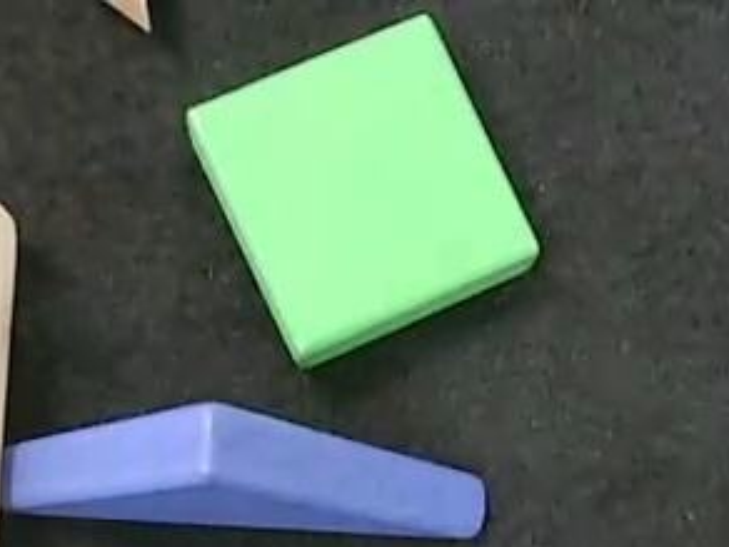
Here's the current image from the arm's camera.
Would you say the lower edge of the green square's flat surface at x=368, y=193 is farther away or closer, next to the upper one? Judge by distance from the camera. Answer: Closer.
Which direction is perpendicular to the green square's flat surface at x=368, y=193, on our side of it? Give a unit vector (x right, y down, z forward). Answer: x=0.03, y=-0.30, z=-0.95
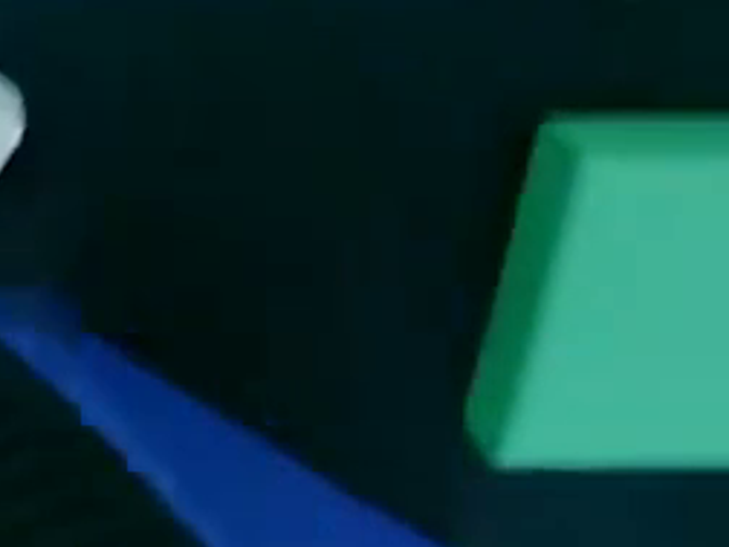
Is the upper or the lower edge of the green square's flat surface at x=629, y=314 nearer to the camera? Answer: Upper.
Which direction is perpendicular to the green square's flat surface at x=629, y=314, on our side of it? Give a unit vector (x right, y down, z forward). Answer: x=0.36, y=0.53, z=-0.77
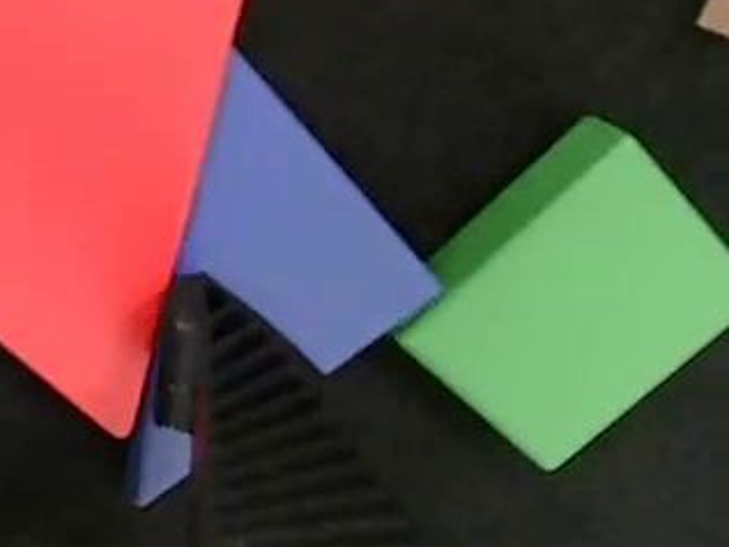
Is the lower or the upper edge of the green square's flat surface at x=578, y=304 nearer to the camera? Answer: Upper.
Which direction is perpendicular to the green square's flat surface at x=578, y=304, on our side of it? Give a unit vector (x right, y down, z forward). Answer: x=0.44, y=0.47, z=-0.77
